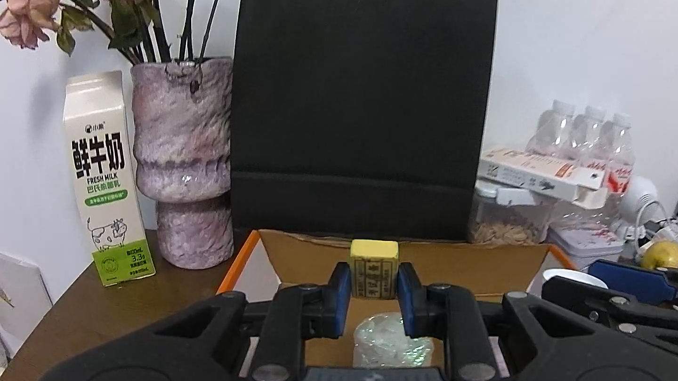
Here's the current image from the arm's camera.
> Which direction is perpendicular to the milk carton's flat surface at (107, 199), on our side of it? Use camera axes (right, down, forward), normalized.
x=0.56, y=0.31, z=-0.76
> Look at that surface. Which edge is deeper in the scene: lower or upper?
Lower.
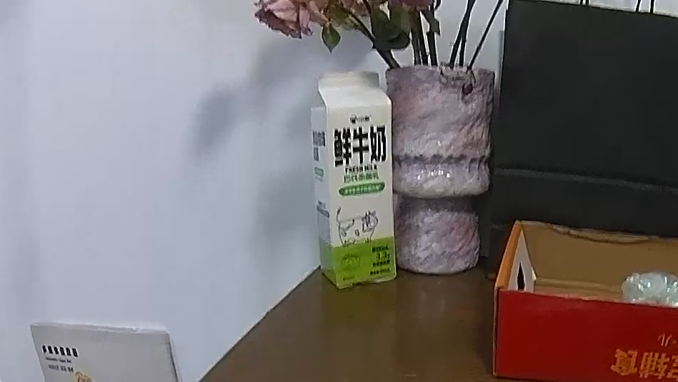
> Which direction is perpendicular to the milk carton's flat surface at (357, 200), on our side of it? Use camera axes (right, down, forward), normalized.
x=0.26, y=0.12, z=-0.96
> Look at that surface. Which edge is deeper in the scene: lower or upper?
Lower.
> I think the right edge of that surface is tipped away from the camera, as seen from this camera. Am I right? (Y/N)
Y
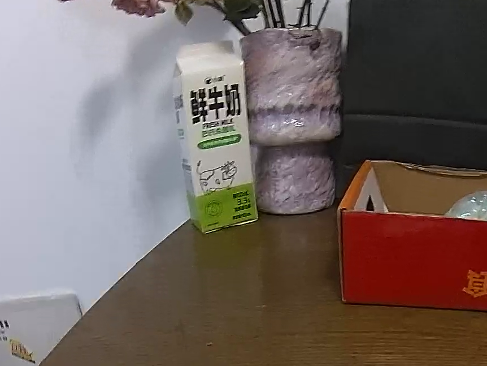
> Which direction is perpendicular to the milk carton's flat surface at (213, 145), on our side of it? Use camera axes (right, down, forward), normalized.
x=0.30, y=0.13, z=-0.95
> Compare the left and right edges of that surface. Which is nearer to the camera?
Left.
